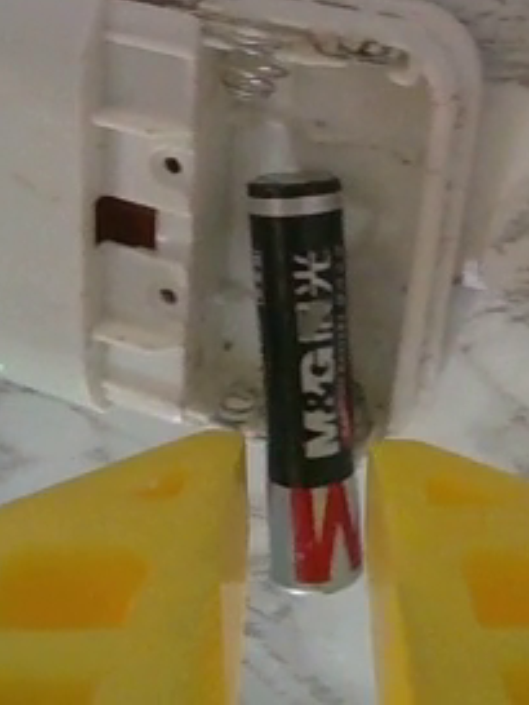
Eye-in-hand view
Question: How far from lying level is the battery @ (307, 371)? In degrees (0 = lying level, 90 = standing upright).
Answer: 10°

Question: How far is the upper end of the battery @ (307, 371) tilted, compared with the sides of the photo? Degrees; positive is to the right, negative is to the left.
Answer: -4

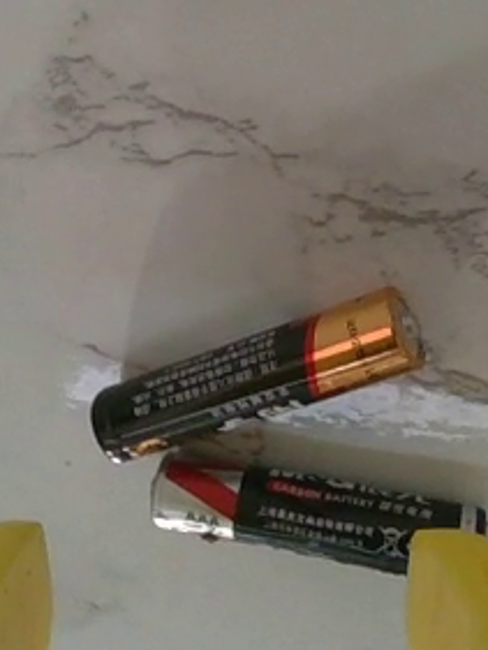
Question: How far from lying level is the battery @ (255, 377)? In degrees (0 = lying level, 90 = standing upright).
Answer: 1°

